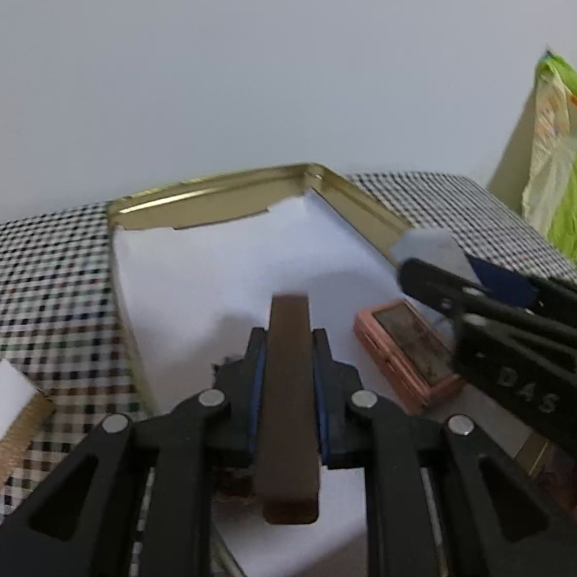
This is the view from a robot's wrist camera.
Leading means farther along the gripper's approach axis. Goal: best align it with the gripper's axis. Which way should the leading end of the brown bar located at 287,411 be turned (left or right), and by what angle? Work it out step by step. Ends: upper 292,295; lower 283,524
Axis, lower to upper (right, down, forward): x=0.03, y=-0.55, z=0.84
Fingers: x=0.00, y=-0.37, z=0.93
Result: turn it left by 2 degrees
